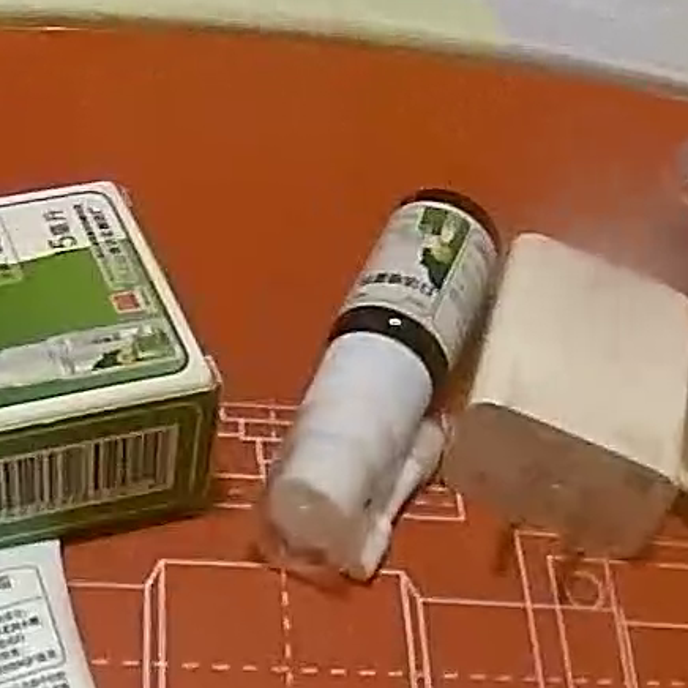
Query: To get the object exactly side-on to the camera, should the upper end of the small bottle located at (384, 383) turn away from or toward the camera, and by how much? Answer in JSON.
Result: {"turn": "toward", "degrees": 37}
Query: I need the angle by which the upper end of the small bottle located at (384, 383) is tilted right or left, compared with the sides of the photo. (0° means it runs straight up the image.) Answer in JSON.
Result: {"direction": "right", "degrees": 25}
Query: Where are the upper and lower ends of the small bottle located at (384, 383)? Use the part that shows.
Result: (466, 198) and (298, 567)
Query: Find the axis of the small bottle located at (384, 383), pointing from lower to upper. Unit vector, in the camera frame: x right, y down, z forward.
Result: [0.36, -0.72, 0.59]
